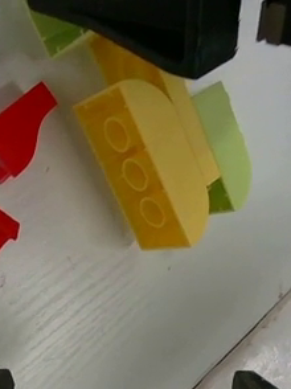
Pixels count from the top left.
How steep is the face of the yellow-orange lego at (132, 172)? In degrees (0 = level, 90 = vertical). 85 degrees
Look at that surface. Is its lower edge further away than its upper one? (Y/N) Y
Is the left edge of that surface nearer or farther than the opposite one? farther
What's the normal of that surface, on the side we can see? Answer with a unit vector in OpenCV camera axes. [-0.65, 0.41, -0.64]
